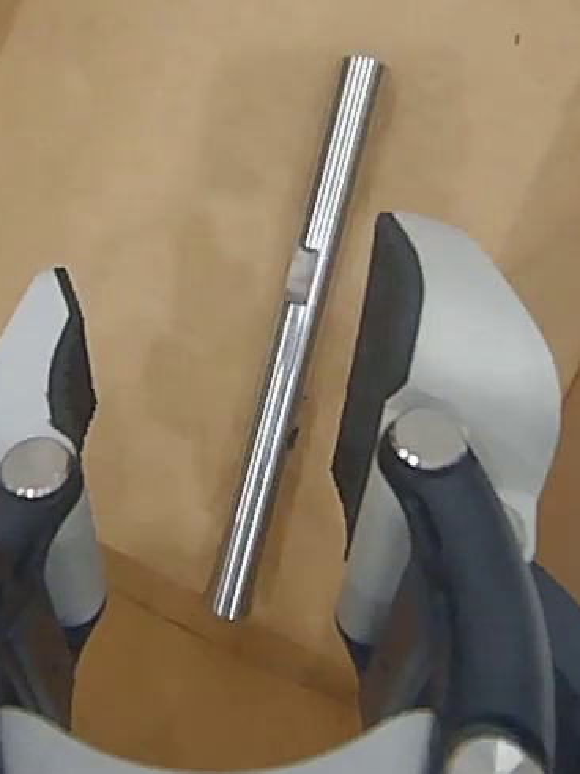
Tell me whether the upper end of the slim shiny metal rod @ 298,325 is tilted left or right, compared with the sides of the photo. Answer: Right
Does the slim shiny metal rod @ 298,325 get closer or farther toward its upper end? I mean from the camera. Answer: Closer
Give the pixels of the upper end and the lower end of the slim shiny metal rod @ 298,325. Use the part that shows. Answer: 363,54 and 225,620
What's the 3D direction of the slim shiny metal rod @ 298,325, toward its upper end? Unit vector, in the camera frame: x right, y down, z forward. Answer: x=0.24, y=-0.95, z=-0.21
